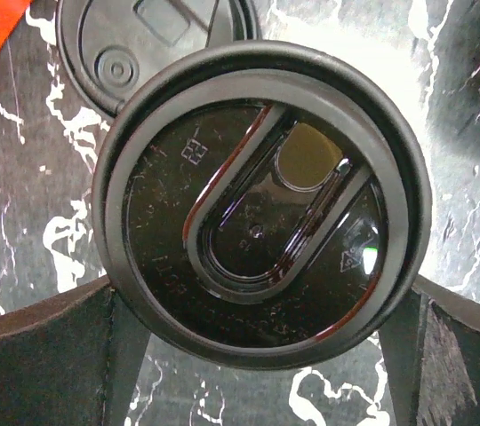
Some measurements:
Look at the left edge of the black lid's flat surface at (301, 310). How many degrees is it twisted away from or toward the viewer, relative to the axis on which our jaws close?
Away by 3 degrees
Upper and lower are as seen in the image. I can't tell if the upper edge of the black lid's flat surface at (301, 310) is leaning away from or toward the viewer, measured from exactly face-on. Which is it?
Toward
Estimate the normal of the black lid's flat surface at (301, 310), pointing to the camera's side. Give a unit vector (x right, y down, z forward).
(-0.14, 0.19, -0.97)
